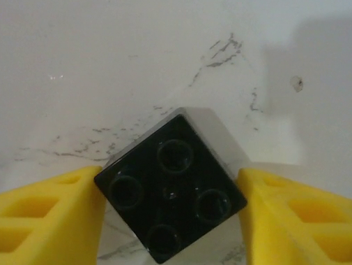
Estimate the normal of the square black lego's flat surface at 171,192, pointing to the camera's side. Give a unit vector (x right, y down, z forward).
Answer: (0.02, 0.16, -0.99)
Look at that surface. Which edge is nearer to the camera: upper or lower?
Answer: upper
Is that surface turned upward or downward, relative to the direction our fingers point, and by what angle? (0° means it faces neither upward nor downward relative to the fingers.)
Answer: 28° up
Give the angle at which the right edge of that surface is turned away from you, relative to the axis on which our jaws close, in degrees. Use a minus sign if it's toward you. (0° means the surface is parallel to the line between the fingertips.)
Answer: 1
